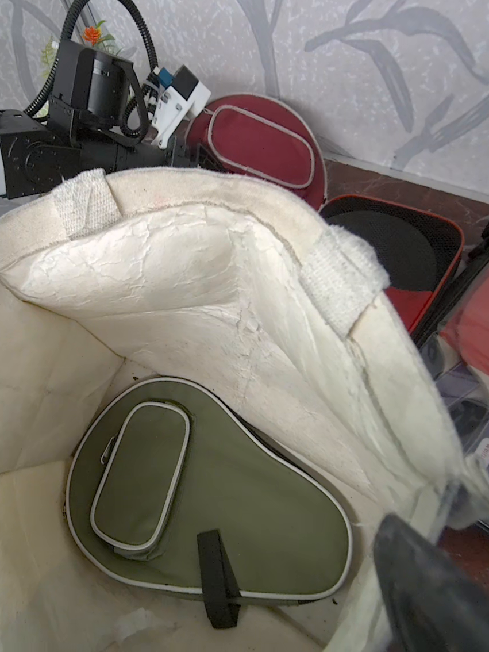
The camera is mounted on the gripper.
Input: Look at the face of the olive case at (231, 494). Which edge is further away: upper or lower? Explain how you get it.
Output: Normal (right, down, forward): [-0.08, -0.50, -0.86]
Result: upper
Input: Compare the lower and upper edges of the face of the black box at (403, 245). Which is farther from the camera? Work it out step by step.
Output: Normal (right, down, forward): [-0.12, -0.44, -0.89]
Result: upper
